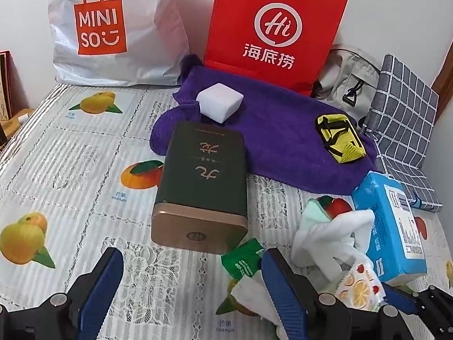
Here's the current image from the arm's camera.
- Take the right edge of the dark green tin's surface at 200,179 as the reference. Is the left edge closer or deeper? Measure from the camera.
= Closer
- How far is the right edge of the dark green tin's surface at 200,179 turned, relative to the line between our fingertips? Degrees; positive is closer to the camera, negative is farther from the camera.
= -7
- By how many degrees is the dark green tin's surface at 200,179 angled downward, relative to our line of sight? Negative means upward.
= -39
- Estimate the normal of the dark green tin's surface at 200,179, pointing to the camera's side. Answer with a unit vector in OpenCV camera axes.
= x=0.25, y=-0.64, z=-0.72
